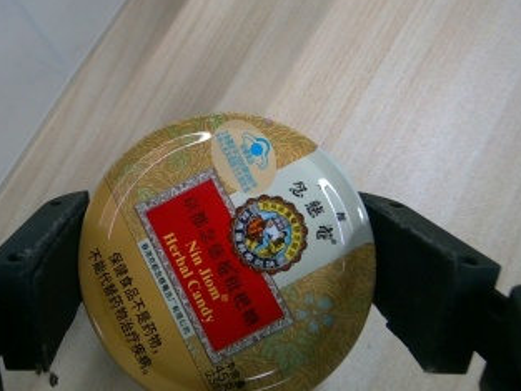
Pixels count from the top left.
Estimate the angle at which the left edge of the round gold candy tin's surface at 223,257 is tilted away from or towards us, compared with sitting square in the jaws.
away by 2°
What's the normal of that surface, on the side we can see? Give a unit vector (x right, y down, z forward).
(0.16, -0.08, -0.98)
